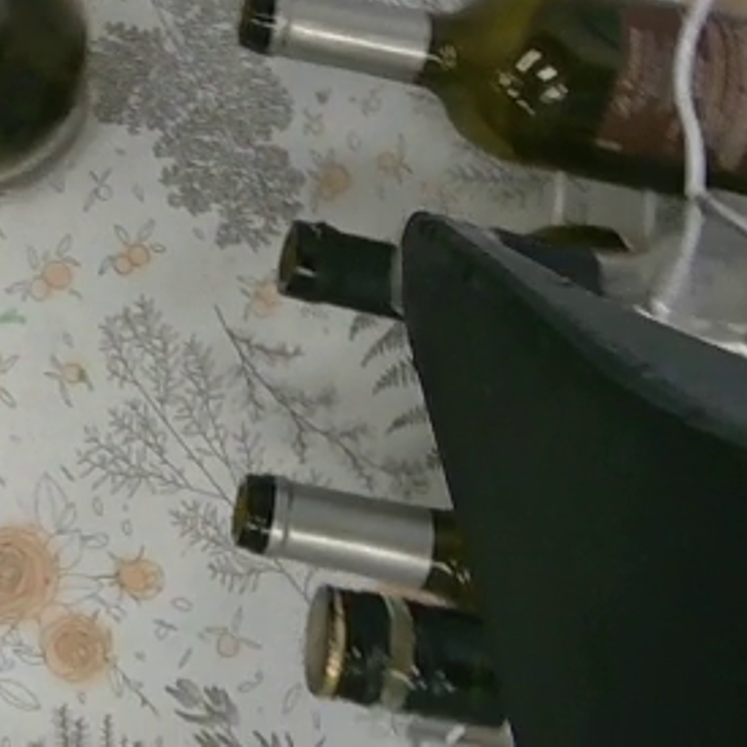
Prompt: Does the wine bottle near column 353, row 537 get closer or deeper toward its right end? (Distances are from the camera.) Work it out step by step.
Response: Ends: right column 479, row 566; left column 234, row 510
Axis, left to right (right, down, forward): (0.94, 0.19, 0.28)
Result: deeper

